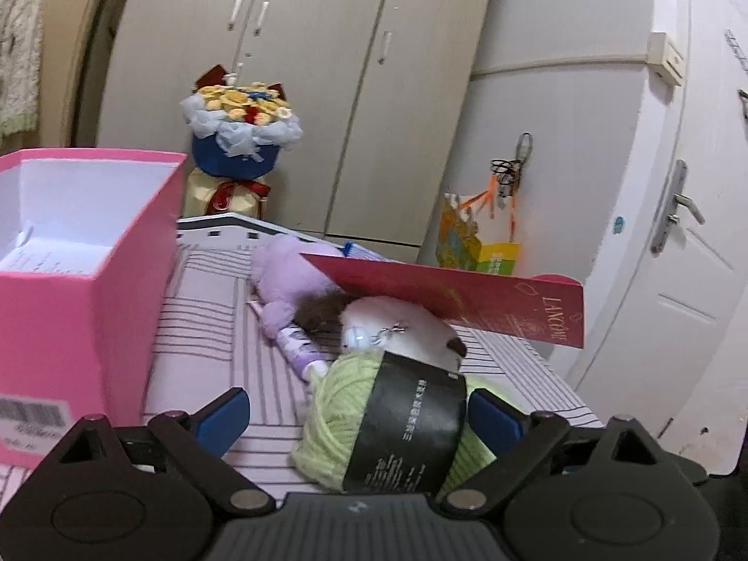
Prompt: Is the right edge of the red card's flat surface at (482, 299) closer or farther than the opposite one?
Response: Closer.

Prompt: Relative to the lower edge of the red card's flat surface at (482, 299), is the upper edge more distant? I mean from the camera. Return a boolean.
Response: False

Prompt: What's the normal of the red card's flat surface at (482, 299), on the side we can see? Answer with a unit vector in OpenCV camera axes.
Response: [-0.37, 0.87, -0.33]

